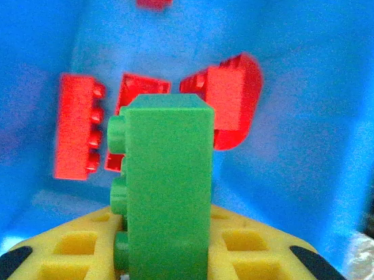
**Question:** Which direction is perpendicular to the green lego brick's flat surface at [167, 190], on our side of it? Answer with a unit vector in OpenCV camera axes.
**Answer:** [0.07, 0.24, -0.97]

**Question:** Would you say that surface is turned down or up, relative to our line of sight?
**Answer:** Down

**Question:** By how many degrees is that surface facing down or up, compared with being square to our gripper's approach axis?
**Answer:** Up by 16 degrees

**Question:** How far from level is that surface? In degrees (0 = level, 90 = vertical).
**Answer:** 9 degrees

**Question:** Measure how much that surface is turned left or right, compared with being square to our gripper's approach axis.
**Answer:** Left by 2 degrees

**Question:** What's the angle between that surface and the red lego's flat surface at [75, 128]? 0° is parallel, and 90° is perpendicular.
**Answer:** 10 degrees

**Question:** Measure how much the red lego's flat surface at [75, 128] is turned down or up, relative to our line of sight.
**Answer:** Down by 5 degrees

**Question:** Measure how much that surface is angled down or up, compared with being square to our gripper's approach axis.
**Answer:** Up by 22 degrees

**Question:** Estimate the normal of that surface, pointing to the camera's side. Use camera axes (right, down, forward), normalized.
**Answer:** [0.21, 0.14, -0.97]

